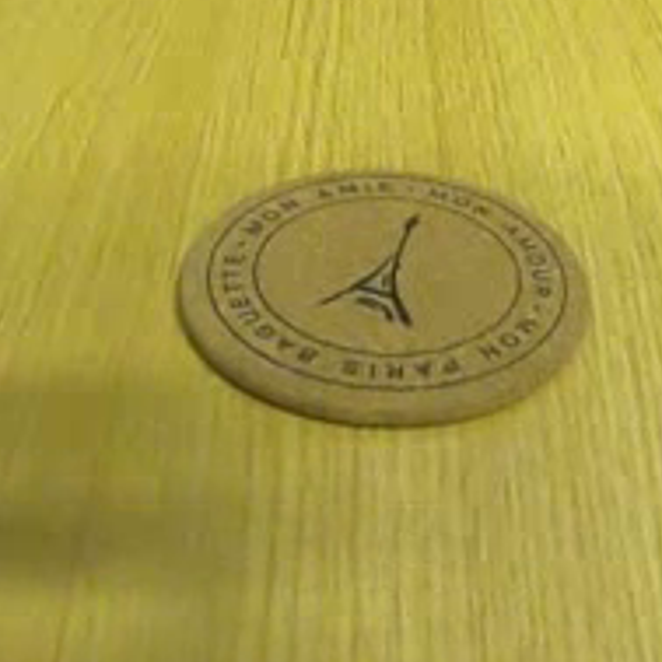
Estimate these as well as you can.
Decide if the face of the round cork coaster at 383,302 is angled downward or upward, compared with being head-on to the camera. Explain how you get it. Normal (right, down, forward): x=0.04, y=-0.73, z=-0.69
Result: up
